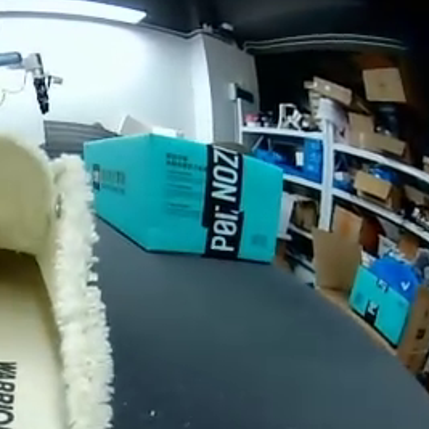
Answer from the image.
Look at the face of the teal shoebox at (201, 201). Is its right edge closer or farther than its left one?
farther

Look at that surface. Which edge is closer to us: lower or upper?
the upper edge

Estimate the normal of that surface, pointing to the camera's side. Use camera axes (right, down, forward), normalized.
[0.53, 0.21, -0.82]

